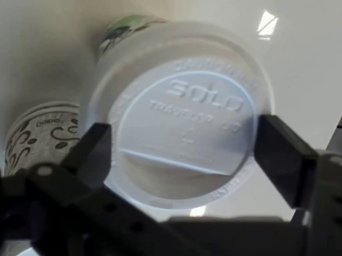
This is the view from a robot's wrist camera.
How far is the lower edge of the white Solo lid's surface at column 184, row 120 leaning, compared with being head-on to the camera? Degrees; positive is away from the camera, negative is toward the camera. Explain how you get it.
Normal (right, down, forward): [0.25, 0.51, -0.83]
Result: 31
